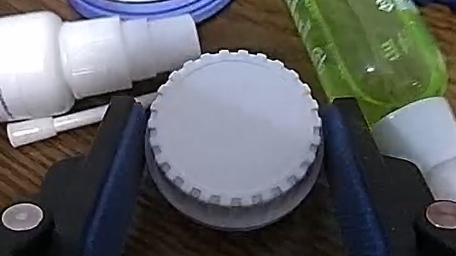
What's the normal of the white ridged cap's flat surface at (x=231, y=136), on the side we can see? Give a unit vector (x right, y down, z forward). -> [-0.01, -0.35, -0.93]
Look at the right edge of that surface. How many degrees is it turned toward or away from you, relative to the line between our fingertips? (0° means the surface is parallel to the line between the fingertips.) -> 0 degrees
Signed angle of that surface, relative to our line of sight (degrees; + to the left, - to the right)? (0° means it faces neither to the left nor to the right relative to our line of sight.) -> 0
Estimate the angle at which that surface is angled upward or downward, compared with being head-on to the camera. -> 20 degrees up
